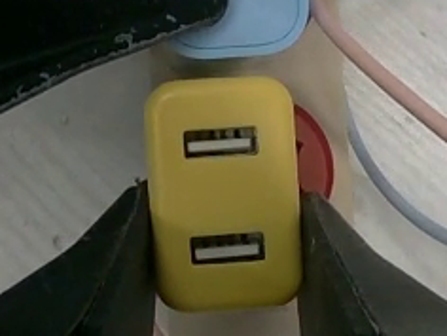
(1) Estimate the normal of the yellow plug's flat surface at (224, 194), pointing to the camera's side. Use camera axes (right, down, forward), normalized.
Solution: (0.01, 0.11, -0.99)
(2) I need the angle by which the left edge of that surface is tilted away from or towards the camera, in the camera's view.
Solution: 1 deg towards
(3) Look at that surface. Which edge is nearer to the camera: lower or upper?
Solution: upper
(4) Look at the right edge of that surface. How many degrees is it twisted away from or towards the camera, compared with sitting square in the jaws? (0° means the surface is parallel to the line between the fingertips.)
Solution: 2 deg away
